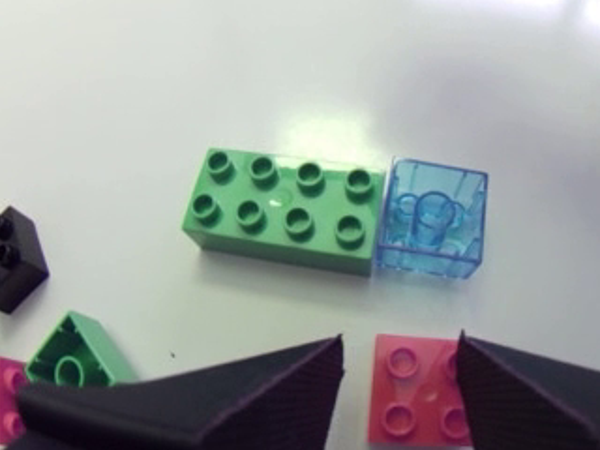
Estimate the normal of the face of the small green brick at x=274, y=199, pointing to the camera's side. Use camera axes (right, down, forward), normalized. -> [-0.14, -0.37, -0.92]
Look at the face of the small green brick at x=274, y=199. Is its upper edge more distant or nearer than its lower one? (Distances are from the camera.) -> More distant
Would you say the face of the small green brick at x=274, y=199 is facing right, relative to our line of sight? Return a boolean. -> False
